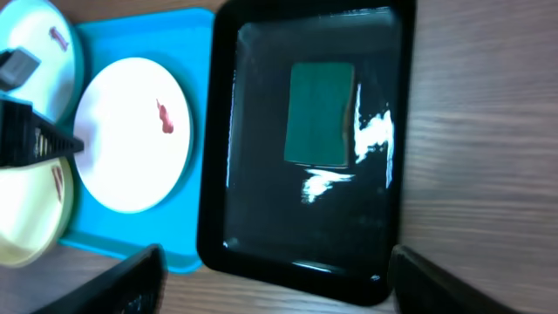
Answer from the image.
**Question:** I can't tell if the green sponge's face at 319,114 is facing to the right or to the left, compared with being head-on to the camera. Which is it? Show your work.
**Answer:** Normal (right, down, forward): x=-0.34, y=-0.04, z=-0.94
Result: Left.

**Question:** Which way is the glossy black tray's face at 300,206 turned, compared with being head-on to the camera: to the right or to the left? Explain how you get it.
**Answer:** Normal (right, down, forward): x=-0.33, y=-0.03, z=-0.94
Result: Left.

